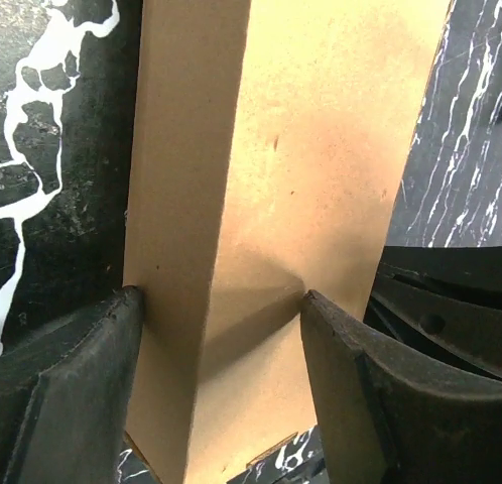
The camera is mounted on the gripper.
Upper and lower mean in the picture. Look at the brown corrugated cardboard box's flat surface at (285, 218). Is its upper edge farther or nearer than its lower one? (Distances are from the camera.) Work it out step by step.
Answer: Normal (right, down, forward): [0.68, 0.34, -0.65]
Result: nearer
